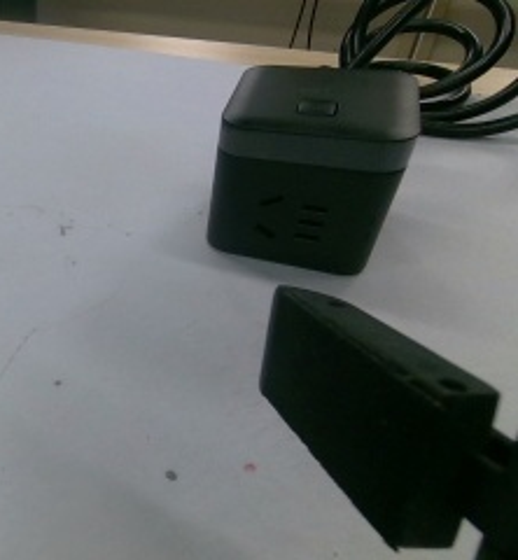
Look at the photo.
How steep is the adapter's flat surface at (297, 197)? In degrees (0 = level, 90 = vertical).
89°
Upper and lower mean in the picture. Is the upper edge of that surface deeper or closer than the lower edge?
closer
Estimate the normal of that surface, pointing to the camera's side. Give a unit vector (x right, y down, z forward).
[-0.15, 0.61, -0.78]
